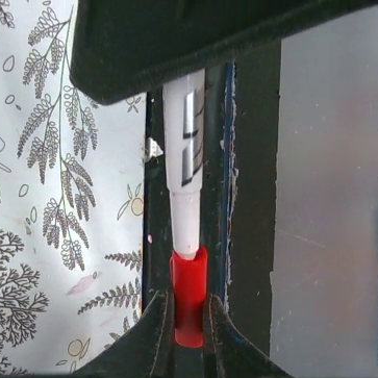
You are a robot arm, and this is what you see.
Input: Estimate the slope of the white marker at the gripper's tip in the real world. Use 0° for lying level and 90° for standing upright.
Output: 22°
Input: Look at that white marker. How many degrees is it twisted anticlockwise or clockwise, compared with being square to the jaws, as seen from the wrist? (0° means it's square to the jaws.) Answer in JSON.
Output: {"direction": "anticlockwise", "degrees": 1}
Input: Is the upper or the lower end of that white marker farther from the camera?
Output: lower
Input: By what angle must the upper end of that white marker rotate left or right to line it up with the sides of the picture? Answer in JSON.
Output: {"turn": "right", "degrees": 2}
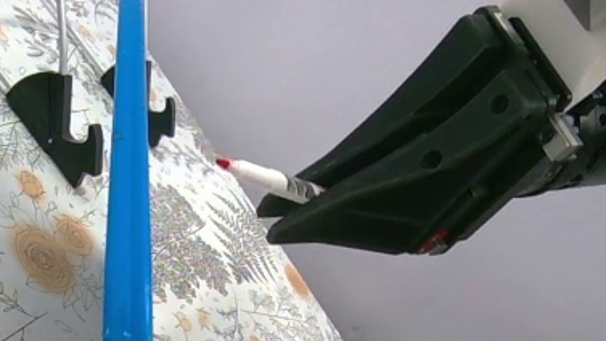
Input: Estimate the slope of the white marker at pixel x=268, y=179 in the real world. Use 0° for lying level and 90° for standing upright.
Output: 10°
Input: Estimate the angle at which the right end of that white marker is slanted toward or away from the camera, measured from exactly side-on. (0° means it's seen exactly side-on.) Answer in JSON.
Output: {"direction": "away", "degrees": 48}
